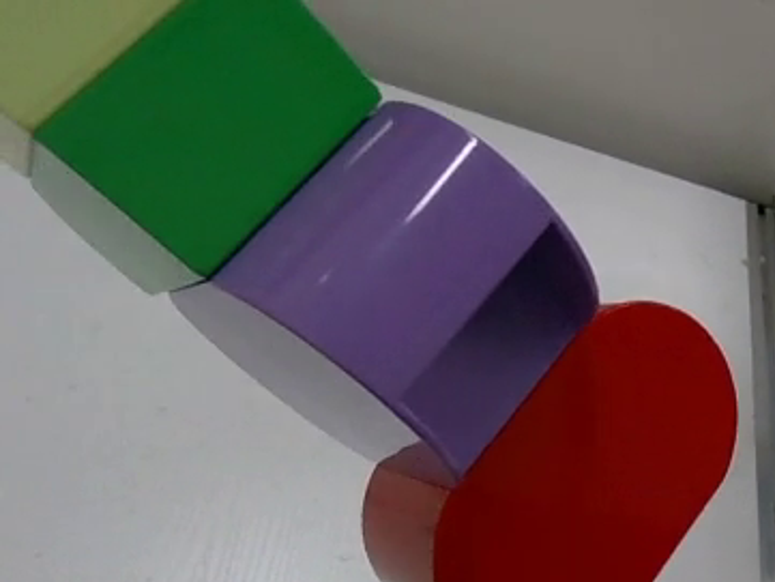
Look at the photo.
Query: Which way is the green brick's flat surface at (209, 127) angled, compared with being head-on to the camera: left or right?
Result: Right.
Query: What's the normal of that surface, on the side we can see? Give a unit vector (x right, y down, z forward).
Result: (0.30, 0.05, -0.95)
